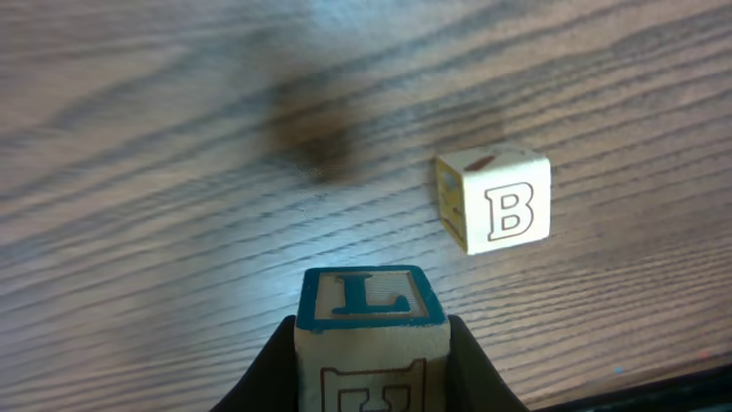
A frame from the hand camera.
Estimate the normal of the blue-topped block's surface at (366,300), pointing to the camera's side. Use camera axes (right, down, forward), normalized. x=-0.02, y=-0.97, z=-0.24
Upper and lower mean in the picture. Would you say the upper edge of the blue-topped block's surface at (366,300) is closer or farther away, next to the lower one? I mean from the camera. farther away
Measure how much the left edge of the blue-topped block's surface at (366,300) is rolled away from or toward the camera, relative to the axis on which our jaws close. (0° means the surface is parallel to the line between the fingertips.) 2 degrees away
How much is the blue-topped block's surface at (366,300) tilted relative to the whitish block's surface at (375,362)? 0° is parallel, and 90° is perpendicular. 87 degrees
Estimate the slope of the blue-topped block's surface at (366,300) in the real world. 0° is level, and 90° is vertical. 83 degrees
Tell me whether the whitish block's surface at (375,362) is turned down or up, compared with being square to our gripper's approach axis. up
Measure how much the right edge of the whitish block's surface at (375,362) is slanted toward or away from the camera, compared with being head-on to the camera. 7 degrees away
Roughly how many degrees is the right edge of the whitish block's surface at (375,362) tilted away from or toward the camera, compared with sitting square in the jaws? 4 degrees away
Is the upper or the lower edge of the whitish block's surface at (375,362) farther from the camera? lower
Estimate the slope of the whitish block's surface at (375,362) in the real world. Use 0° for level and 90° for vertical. 11 degrees
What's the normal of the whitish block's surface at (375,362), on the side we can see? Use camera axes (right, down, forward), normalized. x=0.07, y=0.18, z=-0.98
